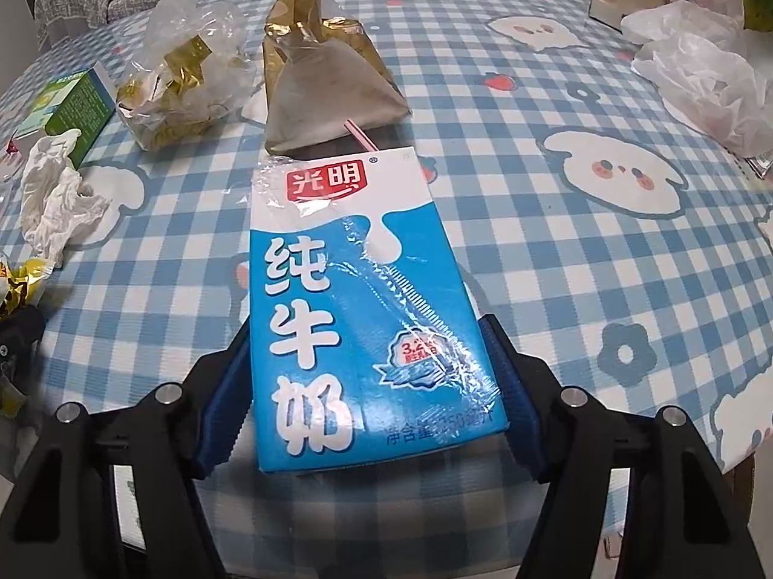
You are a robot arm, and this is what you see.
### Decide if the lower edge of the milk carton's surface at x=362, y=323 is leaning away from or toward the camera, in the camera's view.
toward

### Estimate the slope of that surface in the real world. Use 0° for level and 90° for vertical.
2 degrees

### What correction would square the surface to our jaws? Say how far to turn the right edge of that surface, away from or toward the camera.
turn it away from the camera by 2 degrees

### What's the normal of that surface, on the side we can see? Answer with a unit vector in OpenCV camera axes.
x=-0.01, y=-0.48, z=-0.88

